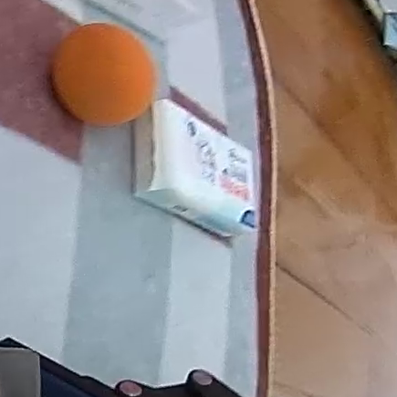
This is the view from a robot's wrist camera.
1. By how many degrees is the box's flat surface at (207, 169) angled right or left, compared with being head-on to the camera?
58° right.
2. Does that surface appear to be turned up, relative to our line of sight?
Yes.
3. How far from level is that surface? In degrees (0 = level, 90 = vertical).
2°.
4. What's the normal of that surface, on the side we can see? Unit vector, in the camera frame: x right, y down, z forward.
(0.82, -0.21, -0.53)
